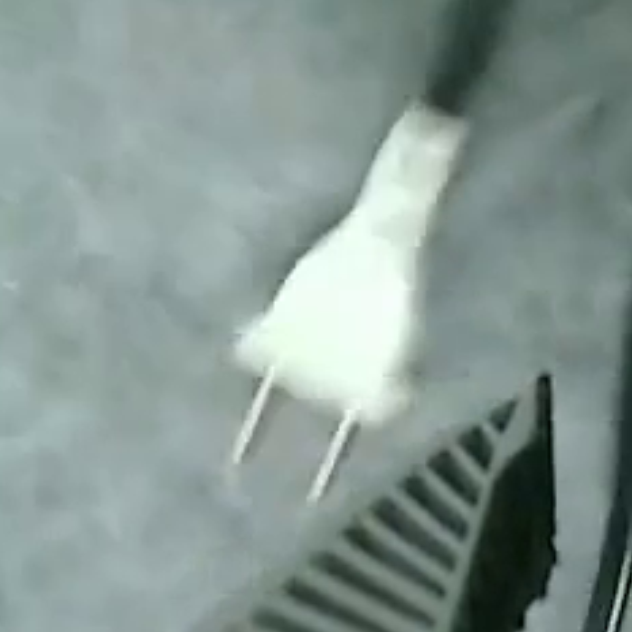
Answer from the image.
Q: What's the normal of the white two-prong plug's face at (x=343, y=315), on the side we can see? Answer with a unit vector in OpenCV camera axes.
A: [-0.24, 0.08, -0.97]
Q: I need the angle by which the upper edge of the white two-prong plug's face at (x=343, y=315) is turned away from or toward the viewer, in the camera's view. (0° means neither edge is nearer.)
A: Toward by 5°.
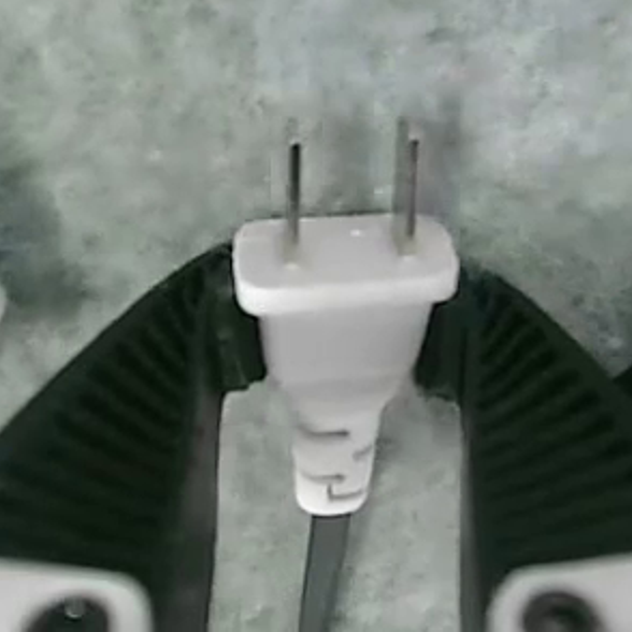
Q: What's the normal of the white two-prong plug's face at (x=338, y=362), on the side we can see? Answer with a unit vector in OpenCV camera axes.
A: [0.05, 0.74, -0.67]
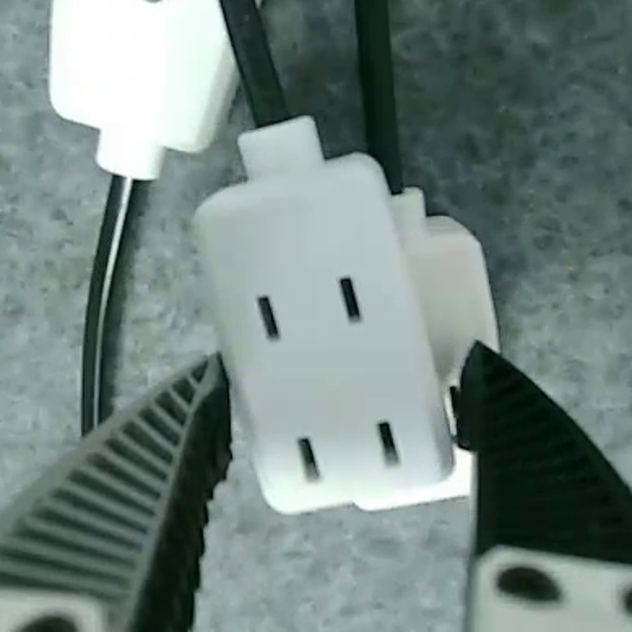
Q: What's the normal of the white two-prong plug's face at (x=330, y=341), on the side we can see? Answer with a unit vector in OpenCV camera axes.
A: [-0.06, 0.34, -0.94]
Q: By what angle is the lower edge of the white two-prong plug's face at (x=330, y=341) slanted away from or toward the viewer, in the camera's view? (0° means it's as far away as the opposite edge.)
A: Away by 22°.
